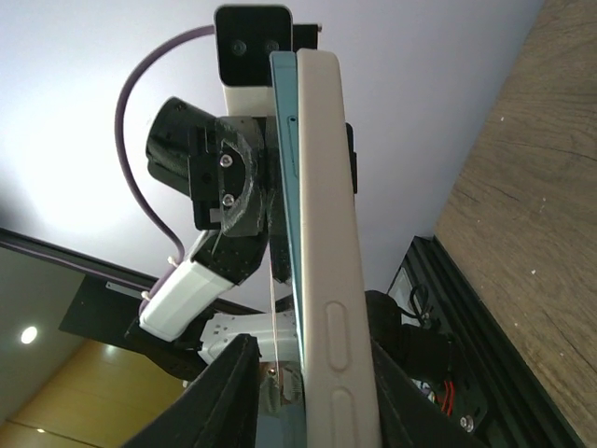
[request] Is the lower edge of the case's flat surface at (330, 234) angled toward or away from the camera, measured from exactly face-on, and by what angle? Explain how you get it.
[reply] Normal (right, down, forward): x=0.05, y=-0.46, z=-0.89
Result: toward the camera by 26 degrees
